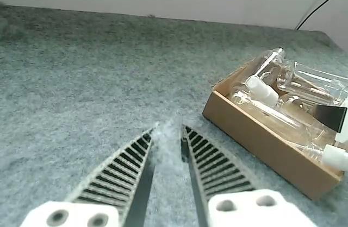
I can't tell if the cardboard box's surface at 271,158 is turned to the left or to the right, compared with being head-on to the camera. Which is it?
To the left
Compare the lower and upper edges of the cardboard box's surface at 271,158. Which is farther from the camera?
The lower edge
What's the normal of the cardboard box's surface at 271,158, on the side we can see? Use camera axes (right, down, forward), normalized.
[-0.64, 0.42, -0.64]
